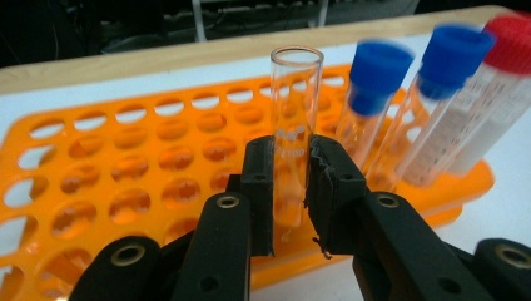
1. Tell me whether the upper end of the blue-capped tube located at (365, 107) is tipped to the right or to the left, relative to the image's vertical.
Right
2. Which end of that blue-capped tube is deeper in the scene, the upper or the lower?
Lower
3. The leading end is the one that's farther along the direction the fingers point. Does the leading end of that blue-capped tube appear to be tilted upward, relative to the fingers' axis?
No
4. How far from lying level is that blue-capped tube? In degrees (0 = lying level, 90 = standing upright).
83 deg
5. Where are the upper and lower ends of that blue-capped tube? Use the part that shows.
(386, 41) and (346, 166)
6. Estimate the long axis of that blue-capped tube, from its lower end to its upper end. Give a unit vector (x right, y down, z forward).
[-0.05, -0.61, -0.79]
